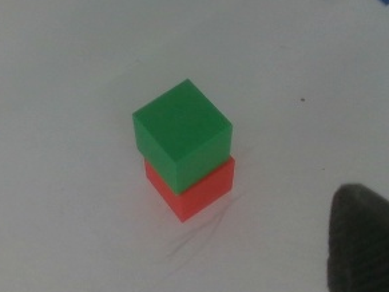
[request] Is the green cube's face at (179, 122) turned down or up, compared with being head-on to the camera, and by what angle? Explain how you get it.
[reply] Normal (right, down, forward): [0.01, -0.42, -0.91]
Result: Up by 27 degrees.
